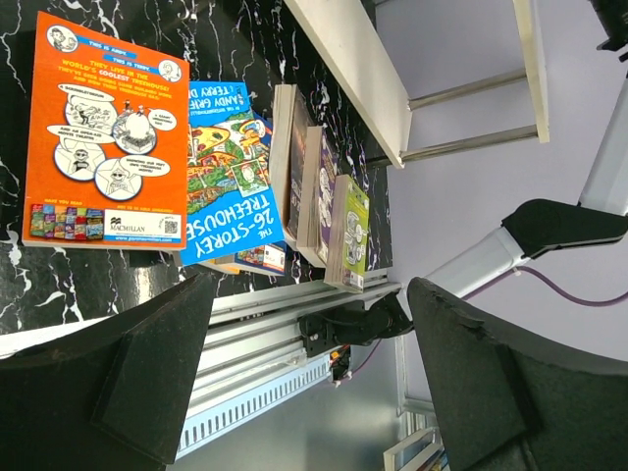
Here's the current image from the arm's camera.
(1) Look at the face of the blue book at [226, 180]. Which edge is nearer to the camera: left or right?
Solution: the left edge
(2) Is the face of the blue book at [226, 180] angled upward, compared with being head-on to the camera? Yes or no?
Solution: yes
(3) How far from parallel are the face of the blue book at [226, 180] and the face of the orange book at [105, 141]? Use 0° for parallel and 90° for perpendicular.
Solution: 1 degree
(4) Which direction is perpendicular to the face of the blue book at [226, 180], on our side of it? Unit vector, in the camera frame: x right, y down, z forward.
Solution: x=0.59, y=-0.14, z=-0.80
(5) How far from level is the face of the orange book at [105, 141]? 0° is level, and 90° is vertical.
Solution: 18 degrees
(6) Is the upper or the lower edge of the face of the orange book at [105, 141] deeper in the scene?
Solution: the upper edge
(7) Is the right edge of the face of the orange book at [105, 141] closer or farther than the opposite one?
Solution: farther
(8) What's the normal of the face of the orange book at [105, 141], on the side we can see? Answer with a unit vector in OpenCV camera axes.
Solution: x=0.59, y=-0.12, z=-0.80
